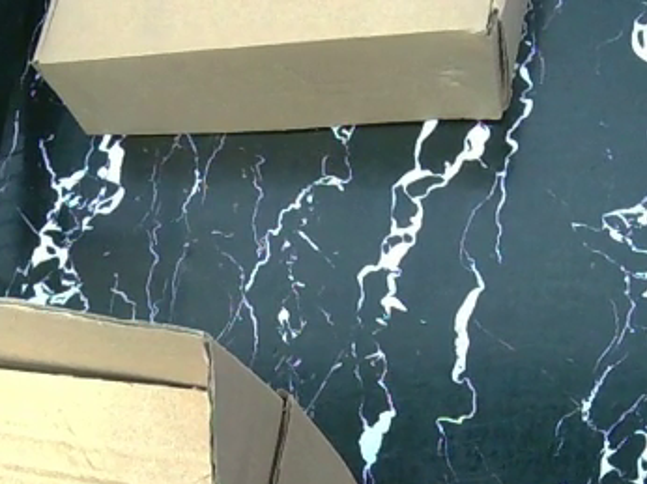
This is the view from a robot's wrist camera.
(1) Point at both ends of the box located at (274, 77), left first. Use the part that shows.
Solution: (39, 86) and (517, 70)
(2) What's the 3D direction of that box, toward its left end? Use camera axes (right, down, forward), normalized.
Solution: [-0.95, -0.07, 0.31]
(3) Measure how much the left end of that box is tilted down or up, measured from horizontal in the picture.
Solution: 2 degrees down
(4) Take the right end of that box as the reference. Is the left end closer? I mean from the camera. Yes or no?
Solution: no
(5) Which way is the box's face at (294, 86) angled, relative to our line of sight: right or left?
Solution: left
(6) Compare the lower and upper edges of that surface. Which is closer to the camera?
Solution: the upper edge
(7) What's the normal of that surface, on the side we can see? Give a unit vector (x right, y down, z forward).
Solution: [-0.21, 0.85, -0.49]
